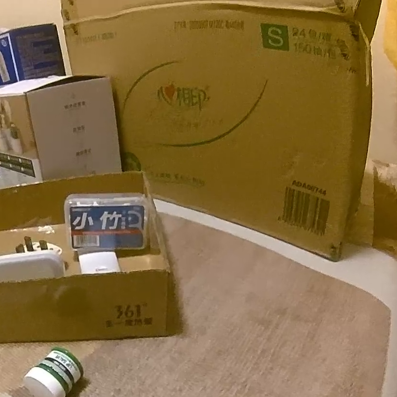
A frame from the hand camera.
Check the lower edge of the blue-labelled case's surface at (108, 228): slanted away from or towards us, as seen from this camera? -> Away
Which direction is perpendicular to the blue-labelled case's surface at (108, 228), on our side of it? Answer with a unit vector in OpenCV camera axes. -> (0.26, 0.34, -0.90)
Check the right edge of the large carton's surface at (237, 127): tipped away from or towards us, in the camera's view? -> Towards
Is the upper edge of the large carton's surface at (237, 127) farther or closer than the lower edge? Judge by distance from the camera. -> Closer
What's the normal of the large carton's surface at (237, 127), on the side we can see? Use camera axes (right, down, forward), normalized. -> (-0.50, 0.33, -0.80)
